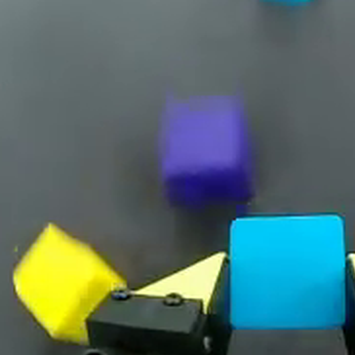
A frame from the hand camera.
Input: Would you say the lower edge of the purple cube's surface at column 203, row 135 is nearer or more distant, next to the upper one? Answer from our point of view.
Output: nearer
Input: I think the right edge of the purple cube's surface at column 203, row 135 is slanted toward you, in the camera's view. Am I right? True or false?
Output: true
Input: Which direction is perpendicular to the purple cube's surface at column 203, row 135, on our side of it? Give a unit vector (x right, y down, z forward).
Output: (-0.33, -0.38, -0.86)
